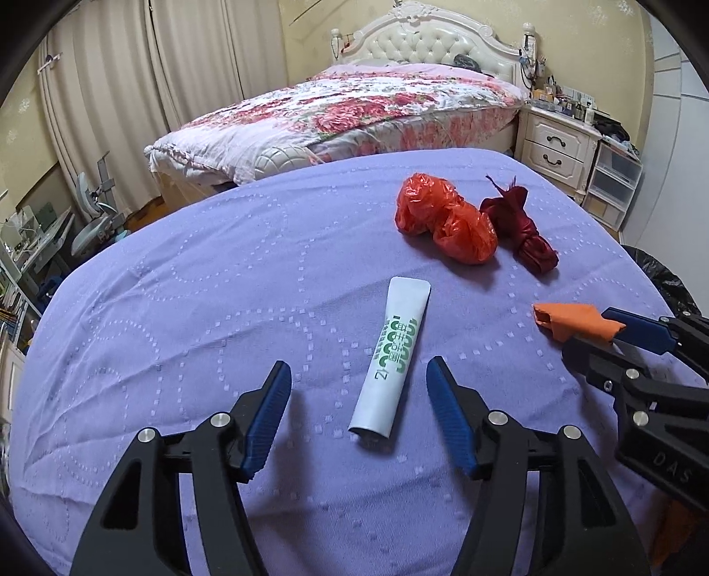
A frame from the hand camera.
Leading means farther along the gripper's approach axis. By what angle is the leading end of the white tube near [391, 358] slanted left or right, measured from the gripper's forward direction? right by 22 degrees
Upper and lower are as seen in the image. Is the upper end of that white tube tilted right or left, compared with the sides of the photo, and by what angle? right by 17 degrees
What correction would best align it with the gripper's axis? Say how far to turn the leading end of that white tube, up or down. turn it down by 34 degrees
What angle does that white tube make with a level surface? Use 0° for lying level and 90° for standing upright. 3 degrees
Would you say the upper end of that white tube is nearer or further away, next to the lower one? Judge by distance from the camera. further away
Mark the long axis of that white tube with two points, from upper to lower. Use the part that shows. [413, 278] and [366, 436]
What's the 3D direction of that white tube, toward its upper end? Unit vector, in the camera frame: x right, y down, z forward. (0.32, -0.69, 0.64)
